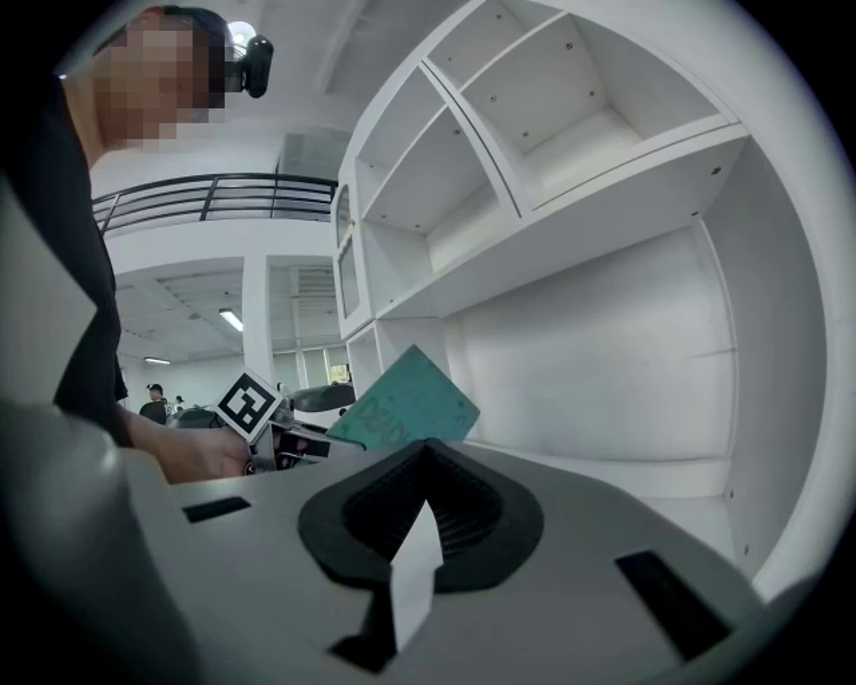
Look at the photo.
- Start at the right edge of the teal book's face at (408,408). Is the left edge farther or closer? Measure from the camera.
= Closer
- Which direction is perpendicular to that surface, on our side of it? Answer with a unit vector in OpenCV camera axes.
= [0.41, -0.27, -0.87]
